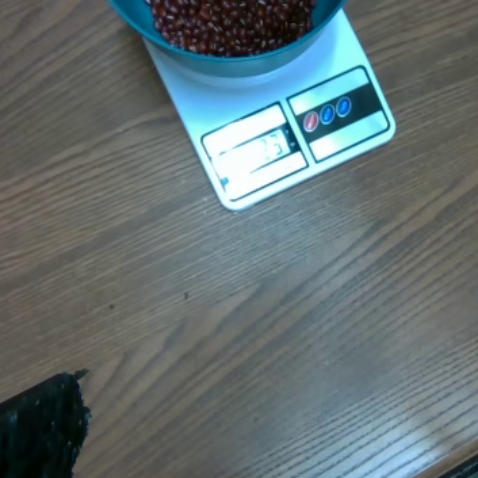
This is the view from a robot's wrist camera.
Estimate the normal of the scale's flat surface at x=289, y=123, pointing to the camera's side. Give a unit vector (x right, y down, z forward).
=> (-0.04, 0.01, -1.00)
